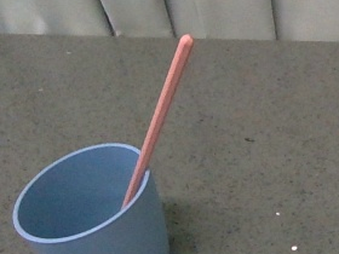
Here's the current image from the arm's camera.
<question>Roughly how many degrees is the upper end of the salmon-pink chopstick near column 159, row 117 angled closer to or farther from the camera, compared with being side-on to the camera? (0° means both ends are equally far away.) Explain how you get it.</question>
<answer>Ends: upper column 189, row 35; lower column 126, row 208
Axis, lower to upper (right, down, forward): (0.24, -0.75, -0.61)
Result: Closer to the camera by 38°.</answer>
